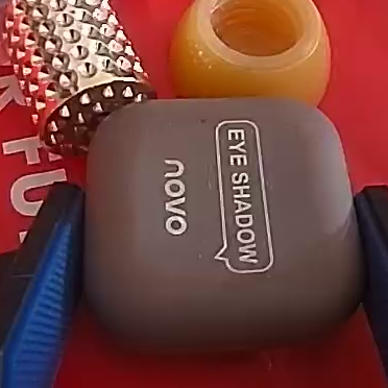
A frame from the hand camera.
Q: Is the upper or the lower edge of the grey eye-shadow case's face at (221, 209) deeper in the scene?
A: upper
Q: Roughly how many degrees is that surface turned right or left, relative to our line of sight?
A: right by 5°
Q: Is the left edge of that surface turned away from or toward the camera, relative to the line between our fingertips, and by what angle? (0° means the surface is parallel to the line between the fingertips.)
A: toward by 3°
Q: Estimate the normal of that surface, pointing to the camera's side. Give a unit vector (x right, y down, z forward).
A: x=0.04, y=-0.46, z=-0.88
